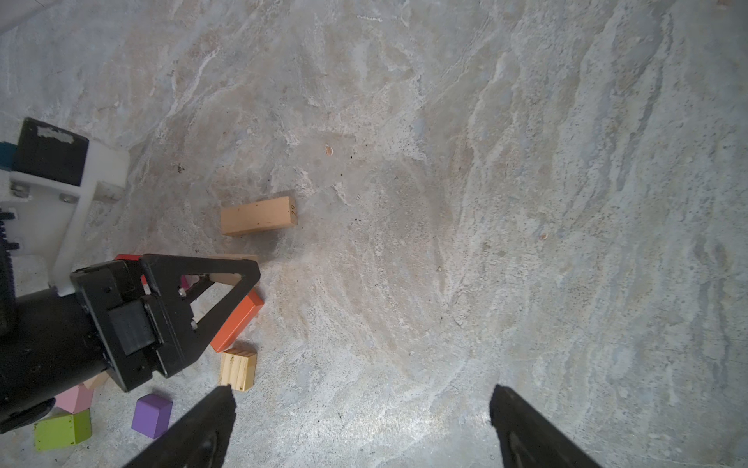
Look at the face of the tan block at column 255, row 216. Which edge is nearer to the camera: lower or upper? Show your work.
Normal (right, down, forward): (-0.16, -0.14, -0.98)
Result: Lower.
